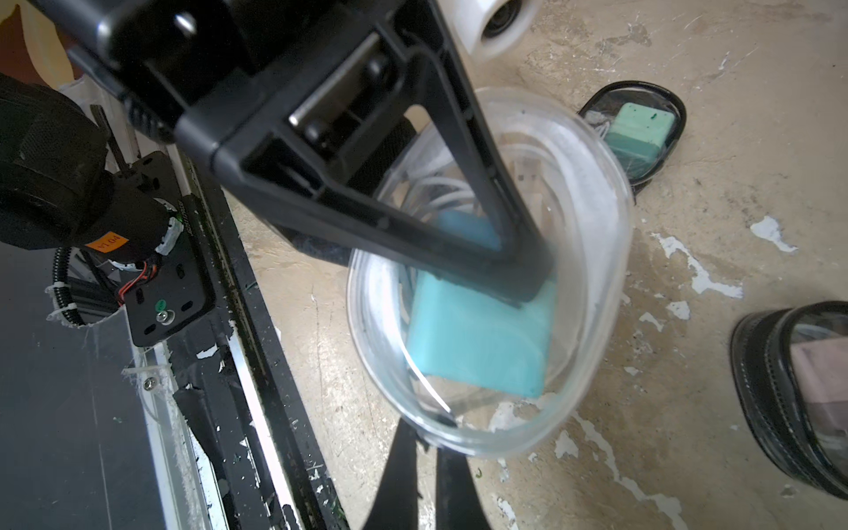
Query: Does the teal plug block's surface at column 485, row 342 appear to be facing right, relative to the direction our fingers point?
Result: yes
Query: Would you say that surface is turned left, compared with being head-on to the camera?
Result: no
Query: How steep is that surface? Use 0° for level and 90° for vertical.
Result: 17 deg
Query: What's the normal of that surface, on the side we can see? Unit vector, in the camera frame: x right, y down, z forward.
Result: [0.12, -0.17, -0.98]
